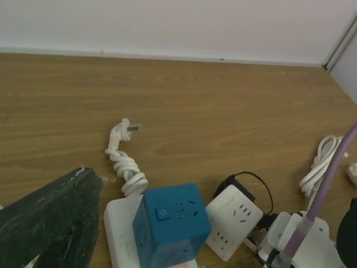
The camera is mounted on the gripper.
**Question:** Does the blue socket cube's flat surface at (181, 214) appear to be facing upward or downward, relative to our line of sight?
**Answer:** up

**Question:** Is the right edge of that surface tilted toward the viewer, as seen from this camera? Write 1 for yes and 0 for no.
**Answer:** 0

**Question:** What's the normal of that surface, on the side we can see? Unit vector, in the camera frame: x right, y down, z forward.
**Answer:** [0.27, -0.64, -0.72]

